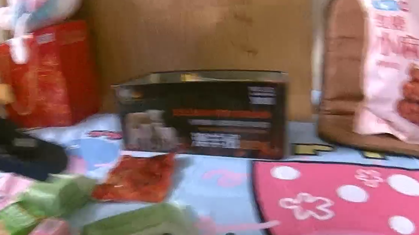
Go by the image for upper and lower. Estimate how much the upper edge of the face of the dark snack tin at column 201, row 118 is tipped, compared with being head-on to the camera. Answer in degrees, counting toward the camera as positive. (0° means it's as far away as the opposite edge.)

16

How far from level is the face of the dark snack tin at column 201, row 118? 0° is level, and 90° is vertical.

87 degrees

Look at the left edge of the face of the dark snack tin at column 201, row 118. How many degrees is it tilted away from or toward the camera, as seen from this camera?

17 degrees away from the camera

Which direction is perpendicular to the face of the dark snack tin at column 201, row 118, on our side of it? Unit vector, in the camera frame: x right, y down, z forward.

[-0.26, 0.26, -0.93]

